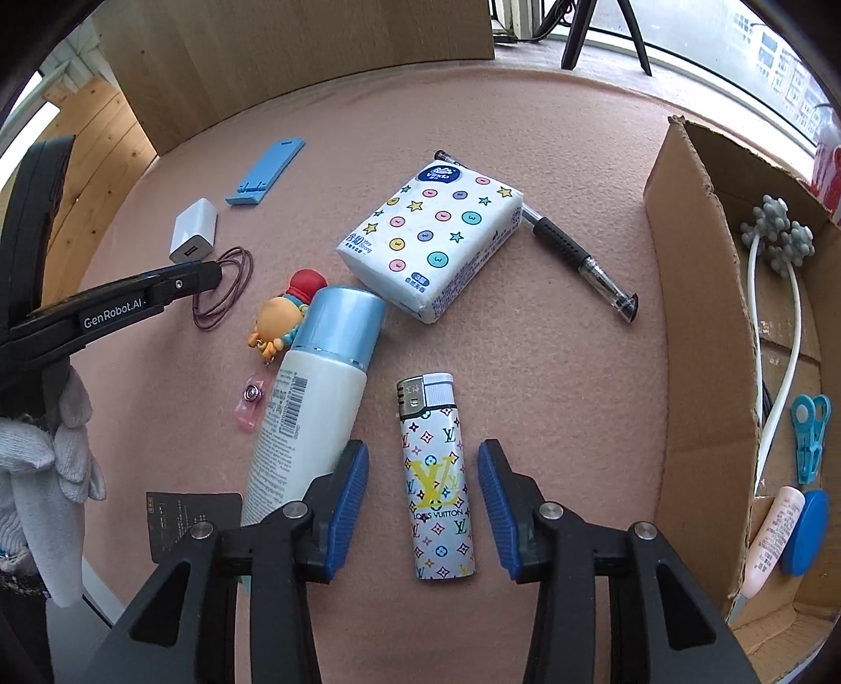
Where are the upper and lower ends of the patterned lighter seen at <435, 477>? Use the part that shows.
<426, 373> and <443, 579>

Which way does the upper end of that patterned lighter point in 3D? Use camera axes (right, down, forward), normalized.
(-0.08, -0.92, 0.38)

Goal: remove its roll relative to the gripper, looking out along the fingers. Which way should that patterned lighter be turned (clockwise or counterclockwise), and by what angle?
Turn it 6 deg clockwise

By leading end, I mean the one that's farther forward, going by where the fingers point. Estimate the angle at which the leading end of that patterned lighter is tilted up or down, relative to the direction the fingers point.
57 deg up

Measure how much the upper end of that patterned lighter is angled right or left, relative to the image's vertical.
5 deg left

